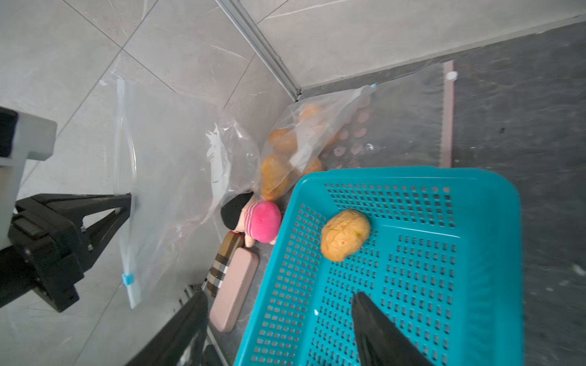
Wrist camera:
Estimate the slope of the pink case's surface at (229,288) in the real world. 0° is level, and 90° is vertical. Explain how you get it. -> Normal (right, down, forward): x=-0.60, y=-0.45, z=-0.66
Up: x=-0.59, y=-0.47, z=-0.65
Result: 2°
